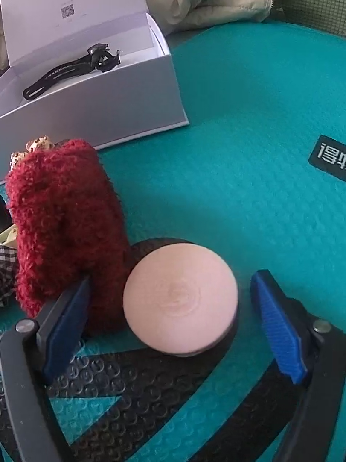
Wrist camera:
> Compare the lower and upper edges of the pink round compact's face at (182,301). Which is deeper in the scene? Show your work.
Normal (right, down, forward): [-0.15, -0.42, -0.90]
Result: upper
